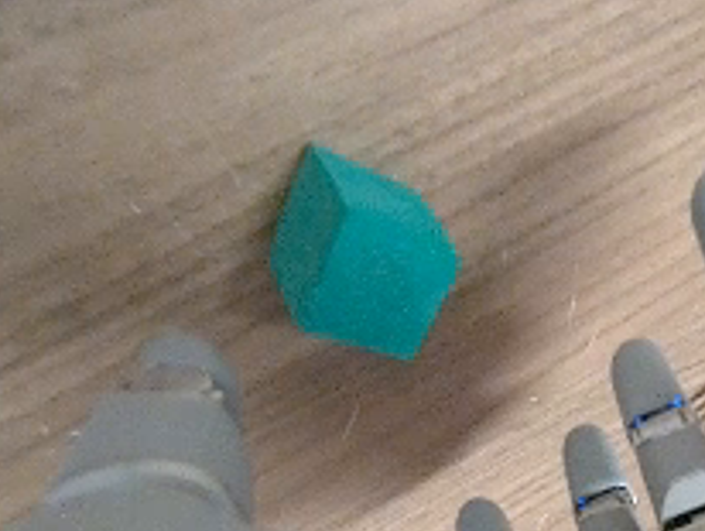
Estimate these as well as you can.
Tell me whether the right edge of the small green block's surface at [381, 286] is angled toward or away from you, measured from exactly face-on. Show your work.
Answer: Normal (right, down, forward): x=0.27, y=0.43, z=-0.86
Result: Away
